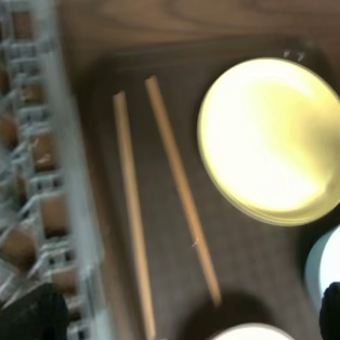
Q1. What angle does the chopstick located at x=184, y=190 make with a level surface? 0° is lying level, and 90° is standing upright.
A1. 0 degrees

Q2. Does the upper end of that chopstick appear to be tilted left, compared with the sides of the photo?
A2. Yep

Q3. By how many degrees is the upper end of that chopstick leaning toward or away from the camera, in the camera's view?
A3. 6 degrees away from the camera

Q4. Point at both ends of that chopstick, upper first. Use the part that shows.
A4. x=149, y=77 and x=219, y=305

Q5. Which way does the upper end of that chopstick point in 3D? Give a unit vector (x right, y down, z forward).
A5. (-0.29, -0.94, 0.16)

